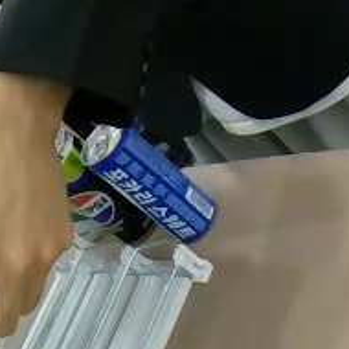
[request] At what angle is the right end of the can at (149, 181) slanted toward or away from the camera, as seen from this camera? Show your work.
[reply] Ends: right (207, 231); left (90, 133)
Axis, left to right (right, down, forward): (0.64, 0.57, 0.52)
Result: Away from the camera by 31 deg.
